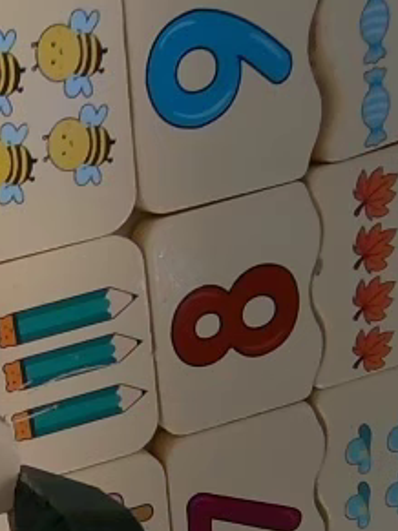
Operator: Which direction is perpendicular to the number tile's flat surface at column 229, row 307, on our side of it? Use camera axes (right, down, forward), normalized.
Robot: x=0.53, y=0.15, z=-0.83
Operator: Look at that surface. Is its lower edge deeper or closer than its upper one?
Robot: Deeper.
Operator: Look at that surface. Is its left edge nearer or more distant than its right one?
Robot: Nearer.
